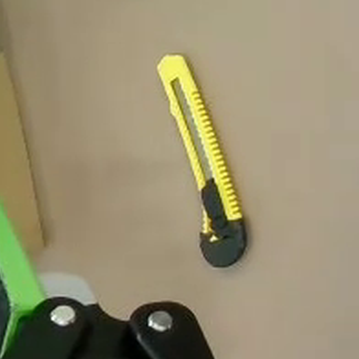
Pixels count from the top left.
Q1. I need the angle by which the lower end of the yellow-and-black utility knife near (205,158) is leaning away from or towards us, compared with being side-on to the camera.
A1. towards us by 8°

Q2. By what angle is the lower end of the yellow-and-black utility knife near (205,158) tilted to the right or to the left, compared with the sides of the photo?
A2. to the right by 18°

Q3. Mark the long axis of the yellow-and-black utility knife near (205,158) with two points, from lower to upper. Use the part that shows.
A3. (236,262) and (168,55)

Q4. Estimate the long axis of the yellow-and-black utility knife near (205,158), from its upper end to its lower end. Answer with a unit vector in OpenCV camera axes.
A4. (0.33, 0.94, -0.12)

